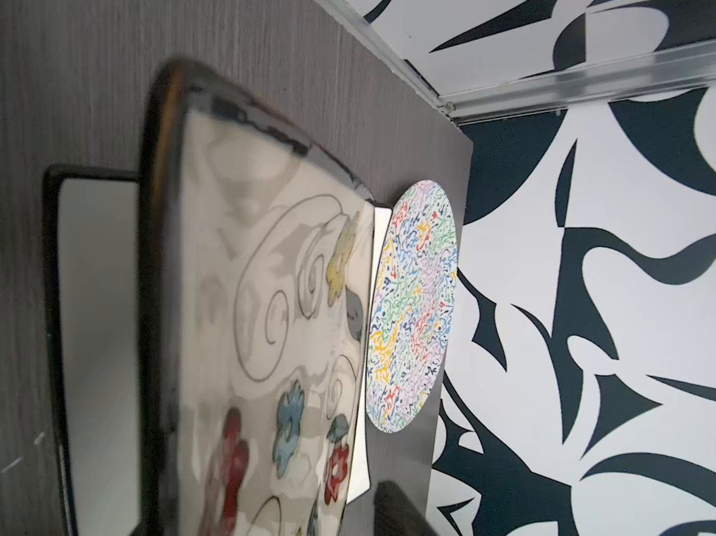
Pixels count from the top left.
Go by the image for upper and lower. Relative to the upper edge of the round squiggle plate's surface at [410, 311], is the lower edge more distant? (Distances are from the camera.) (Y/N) Y
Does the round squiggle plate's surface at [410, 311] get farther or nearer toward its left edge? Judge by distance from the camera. nearer
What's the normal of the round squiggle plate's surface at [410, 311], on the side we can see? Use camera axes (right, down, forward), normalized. (0.87, 0.10, -0.49)
